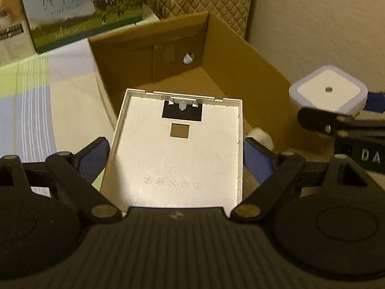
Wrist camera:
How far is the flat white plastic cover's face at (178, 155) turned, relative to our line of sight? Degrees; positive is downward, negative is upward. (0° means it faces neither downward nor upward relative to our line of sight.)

-21

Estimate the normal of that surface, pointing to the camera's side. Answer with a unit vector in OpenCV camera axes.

[0.04, -0.40, -0.91]

